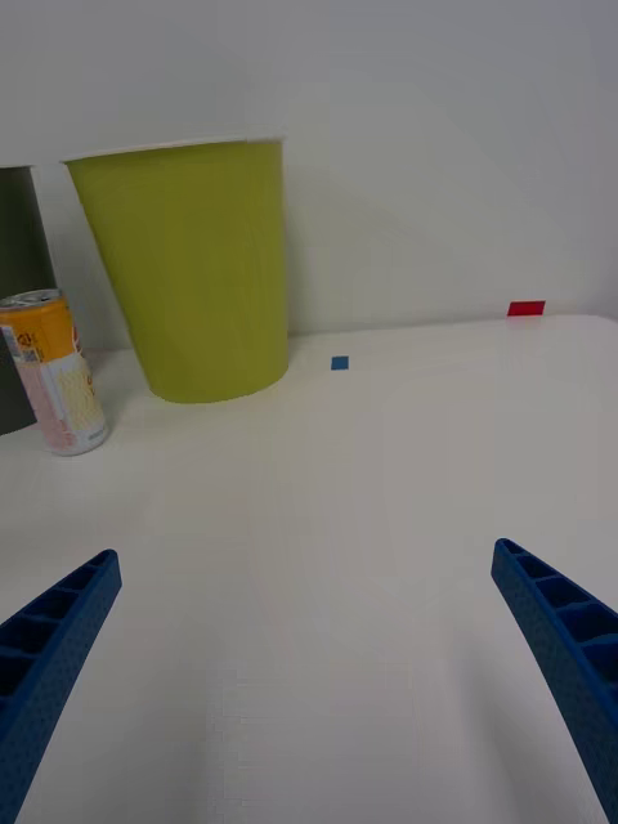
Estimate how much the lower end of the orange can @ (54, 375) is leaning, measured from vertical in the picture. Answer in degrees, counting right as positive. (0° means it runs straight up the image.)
17

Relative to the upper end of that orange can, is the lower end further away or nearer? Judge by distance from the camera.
Further away.

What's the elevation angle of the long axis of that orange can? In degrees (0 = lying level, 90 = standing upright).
88 deg.

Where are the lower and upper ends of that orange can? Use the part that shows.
(79, 453) and (29, 291)

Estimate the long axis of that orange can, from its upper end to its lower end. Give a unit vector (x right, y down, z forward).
[0.05, 0.88, 0.46]

